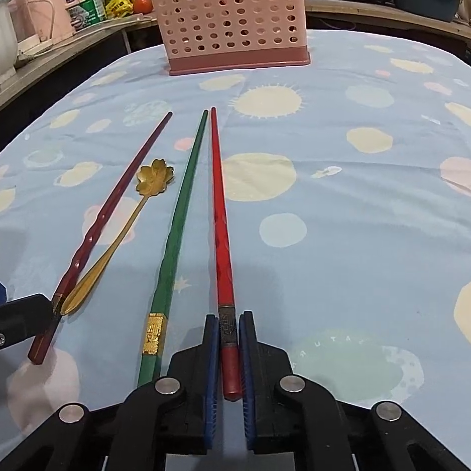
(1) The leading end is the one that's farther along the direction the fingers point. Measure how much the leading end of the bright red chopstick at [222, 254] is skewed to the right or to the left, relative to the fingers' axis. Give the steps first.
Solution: Ends: upper [213, 107]; lower [233, 401]
Axis, lower to upper (right, down, forward): (-0.08, -0.72, 0.69)
Fingers: (-0.02, -0.22, 0.98)
Result: 5 degrees left
